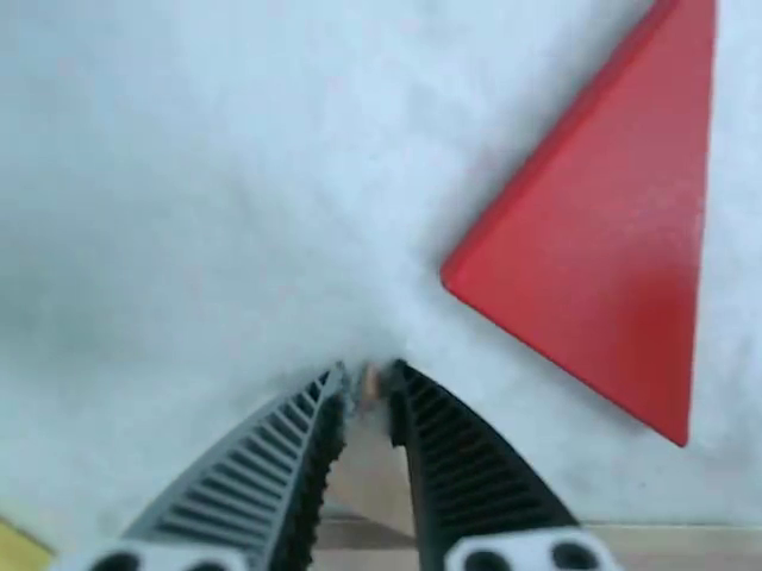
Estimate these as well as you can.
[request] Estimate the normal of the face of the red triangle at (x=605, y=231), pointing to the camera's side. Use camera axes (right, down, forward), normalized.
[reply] [0.01, 0.37, -0.93]
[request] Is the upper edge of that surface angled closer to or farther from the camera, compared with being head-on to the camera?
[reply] Closer.
